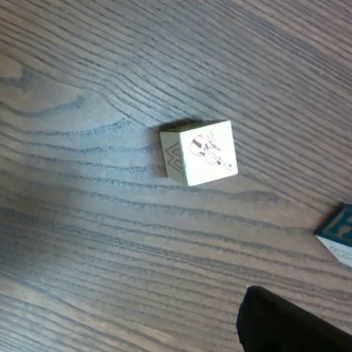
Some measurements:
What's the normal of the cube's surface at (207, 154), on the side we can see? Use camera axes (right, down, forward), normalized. [0.40, 0.13, -0.91]
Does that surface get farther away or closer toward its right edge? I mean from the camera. Farther away
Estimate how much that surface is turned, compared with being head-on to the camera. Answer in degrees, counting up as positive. -5
